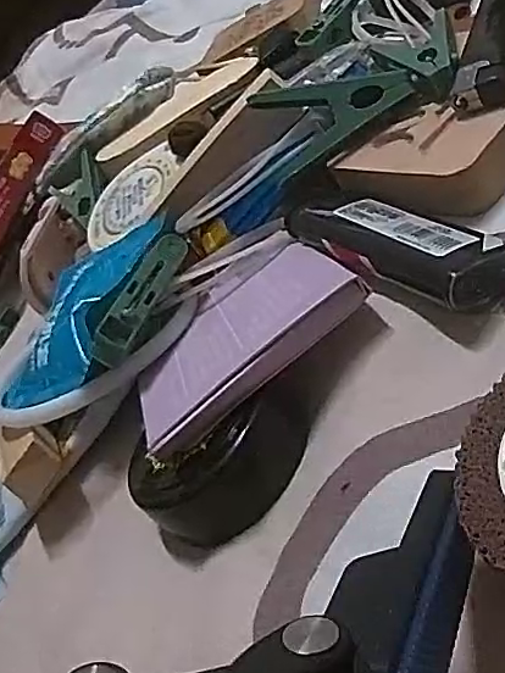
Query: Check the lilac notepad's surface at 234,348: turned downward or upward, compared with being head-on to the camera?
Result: Up
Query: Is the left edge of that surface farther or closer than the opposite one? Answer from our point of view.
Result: Farther
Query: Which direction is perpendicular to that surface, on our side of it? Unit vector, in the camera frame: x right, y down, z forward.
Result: [-0.58, -0.74, -0.33]
